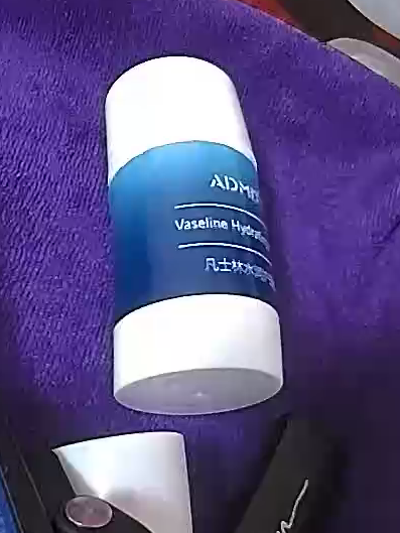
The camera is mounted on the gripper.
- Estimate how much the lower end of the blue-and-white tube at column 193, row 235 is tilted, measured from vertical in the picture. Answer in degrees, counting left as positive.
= -5
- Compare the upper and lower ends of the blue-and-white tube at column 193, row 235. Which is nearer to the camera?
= lower
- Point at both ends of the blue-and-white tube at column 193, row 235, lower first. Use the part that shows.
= column 199, row 416 and column 167, row 55
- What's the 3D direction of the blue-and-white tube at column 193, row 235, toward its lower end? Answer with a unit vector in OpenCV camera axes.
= [0.07, 0.90, -0.42]
